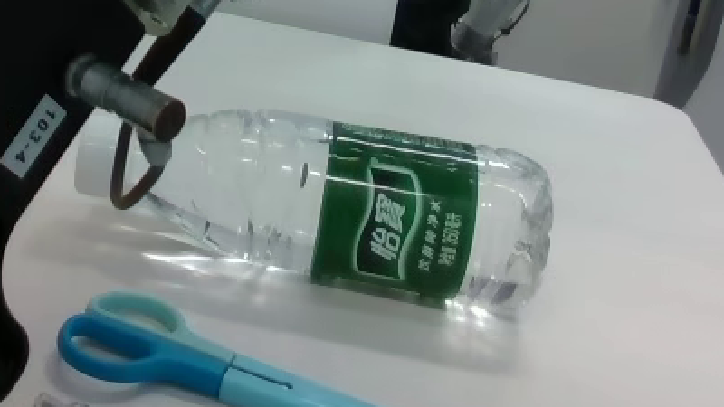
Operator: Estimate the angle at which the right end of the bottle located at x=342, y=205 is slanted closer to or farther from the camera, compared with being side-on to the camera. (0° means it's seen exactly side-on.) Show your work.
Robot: Ends: right x=548, y=253; left x=151, y=162
Axis, left to right (right, down, forward): [0.98, 0.21, 0.03]
Result: Farther by 1°
